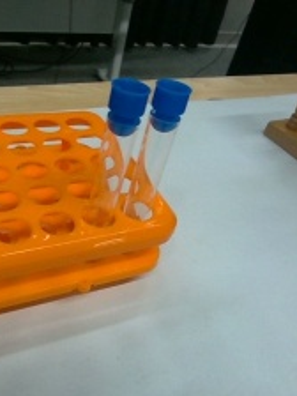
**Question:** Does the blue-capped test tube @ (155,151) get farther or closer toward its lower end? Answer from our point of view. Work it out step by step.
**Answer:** Ends: lower (135,218); upper (176,80)
Axis, upper to lower (right, down, forward): [-0.24, 0.76, 0.60]
Result: Farther

